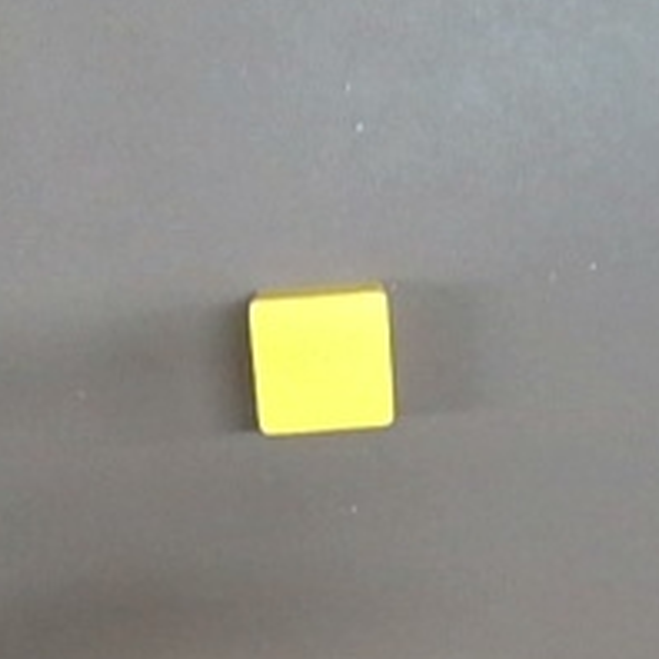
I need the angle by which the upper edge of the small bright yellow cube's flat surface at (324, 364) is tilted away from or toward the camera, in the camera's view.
toward by 7°

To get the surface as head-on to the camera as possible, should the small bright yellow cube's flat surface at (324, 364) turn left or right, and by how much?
turn it right by 3°

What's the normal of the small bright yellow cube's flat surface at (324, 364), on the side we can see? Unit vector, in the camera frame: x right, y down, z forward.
(-0.04, 0.09, -0.99)

